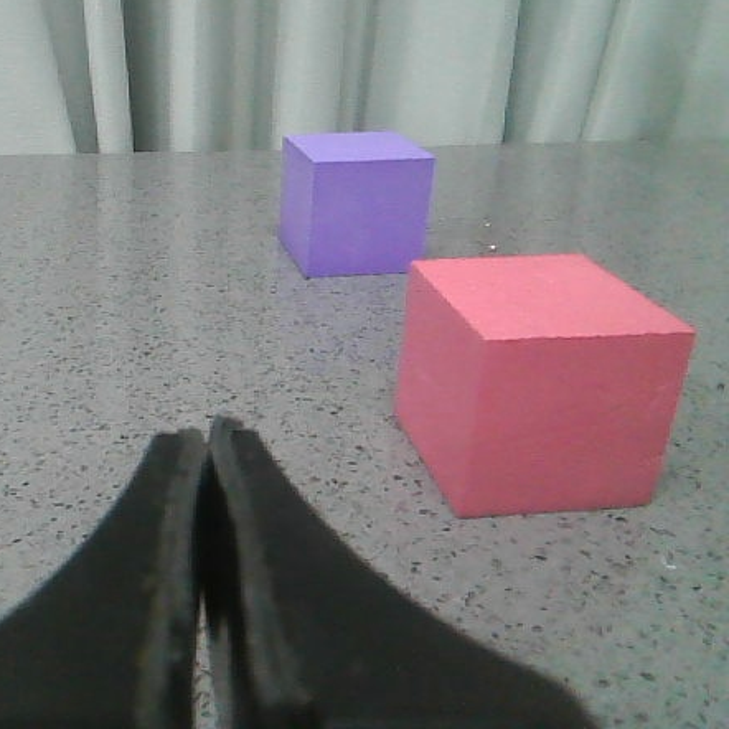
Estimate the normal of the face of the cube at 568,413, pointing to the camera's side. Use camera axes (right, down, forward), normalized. (0.26, 0.47, -0.84)
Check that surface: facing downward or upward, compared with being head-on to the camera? down
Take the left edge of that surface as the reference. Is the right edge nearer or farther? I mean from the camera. farther
